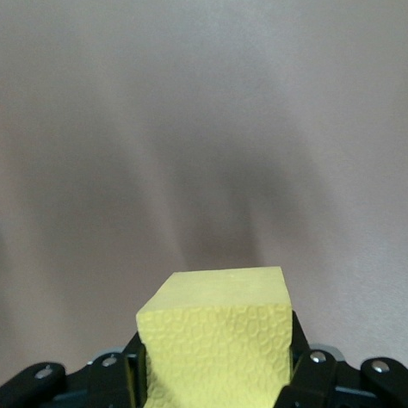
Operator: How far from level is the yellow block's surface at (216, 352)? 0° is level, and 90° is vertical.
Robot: 9°
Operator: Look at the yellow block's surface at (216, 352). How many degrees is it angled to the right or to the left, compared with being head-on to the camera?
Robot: left by 8°
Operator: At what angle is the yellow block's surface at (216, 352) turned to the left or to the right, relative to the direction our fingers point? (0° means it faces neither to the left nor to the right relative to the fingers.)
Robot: left by 3°
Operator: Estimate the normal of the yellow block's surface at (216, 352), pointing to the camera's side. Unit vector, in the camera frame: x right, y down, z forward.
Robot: x=-0.16, y=0.00, z=-0.99
